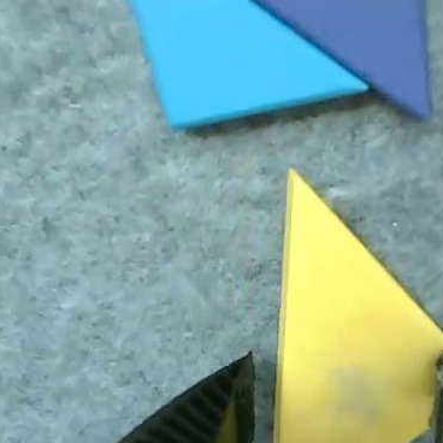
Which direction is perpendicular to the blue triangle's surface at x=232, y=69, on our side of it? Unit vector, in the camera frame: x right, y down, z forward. [-0.07, 0.33, -0.94]
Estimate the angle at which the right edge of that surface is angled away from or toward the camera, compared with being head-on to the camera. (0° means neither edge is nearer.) Toward by 3 degrees
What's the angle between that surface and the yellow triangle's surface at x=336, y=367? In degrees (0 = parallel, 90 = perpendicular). 2 degrees
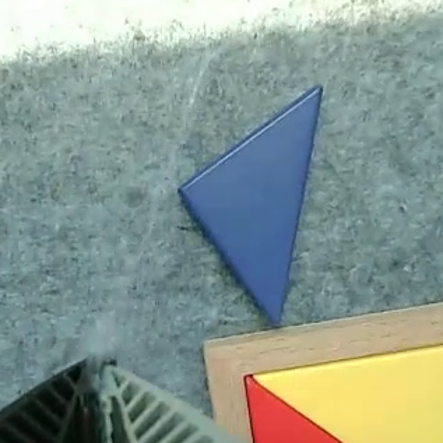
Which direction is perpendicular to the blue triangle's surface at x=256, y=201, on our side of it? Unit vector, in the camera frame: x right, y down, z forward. [0.08, 0.04, -1.00]
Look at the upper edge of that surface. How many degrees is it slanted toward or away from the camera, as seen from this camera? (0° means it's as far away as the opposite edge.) 0 degrees
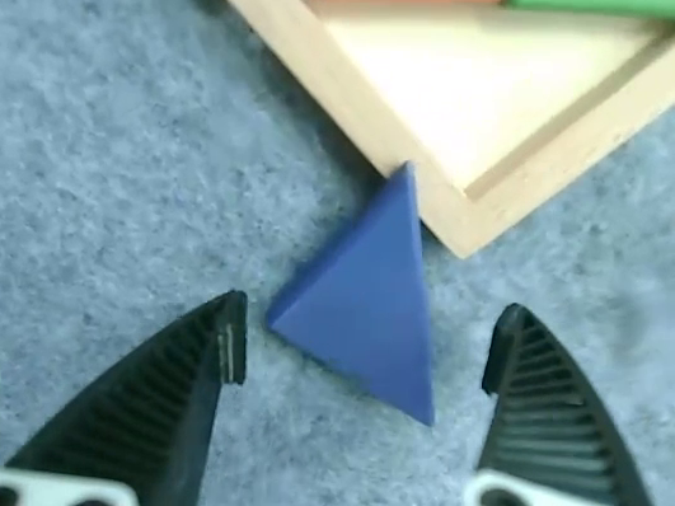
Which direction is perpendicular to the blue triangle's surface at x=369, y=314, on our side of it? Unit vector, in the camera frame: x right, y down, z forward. [-0.05, 0.51, -0.86]
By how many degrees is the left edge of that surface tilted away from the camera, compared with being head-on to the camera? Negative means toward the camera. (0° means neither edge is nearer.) 0
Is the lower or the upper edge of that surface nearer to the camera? Upper
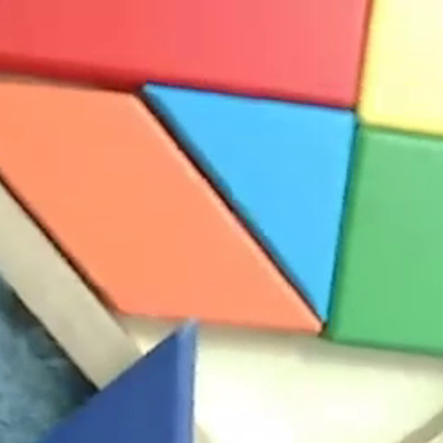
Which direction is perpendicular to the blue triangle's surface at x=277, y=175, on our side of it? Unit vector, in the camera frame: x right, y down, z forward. [0.10, -0.04, -0.99]
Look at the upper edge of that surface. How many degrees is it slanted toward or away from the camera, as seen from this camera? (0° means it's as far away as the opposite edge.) Away by 5 degrees
